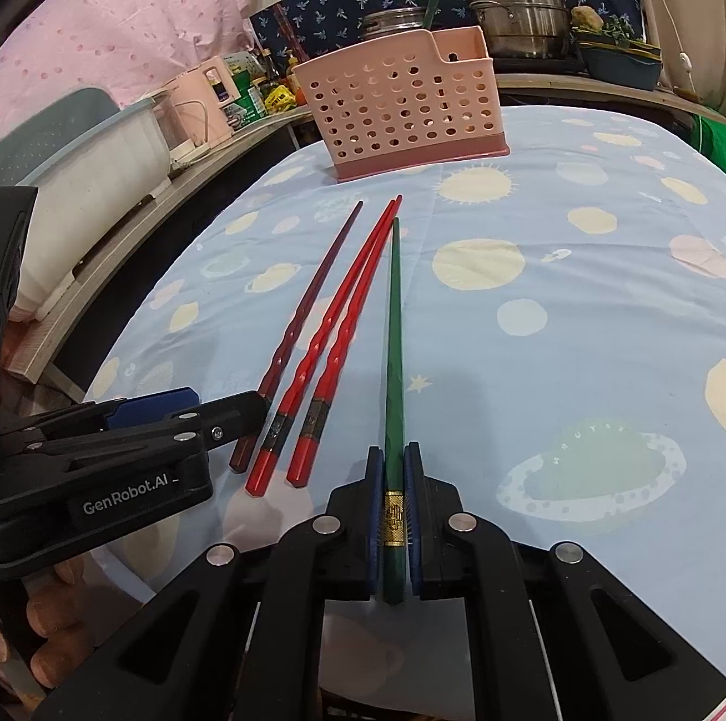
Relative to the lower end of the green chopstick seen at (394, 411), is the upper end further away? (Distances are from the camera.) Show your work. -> Ends: upper (395, 218); lower (394, 604)
Axis, lower to upper (right, down, forward): x=0.06, y=-0.73, z=0.68
Result: Yes
